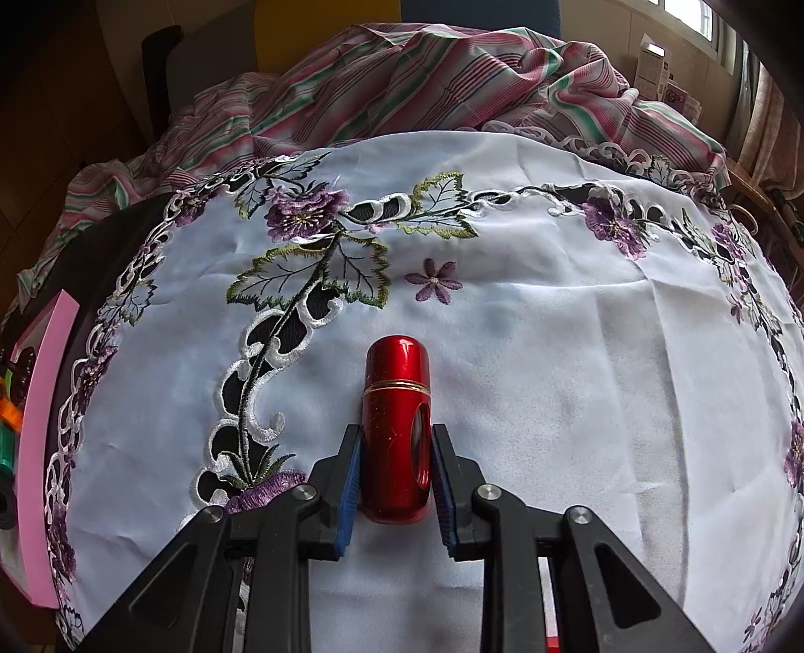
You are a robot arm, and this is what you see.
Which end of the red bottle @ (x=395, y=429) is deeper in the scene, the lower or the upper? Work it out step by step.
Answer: Ends: upper (x=394, y=335); lower (x=397, y=523)
Axis, lower to upper (right, down, forward): [-0.03, -0.88, 0.47]
Result: Upper.
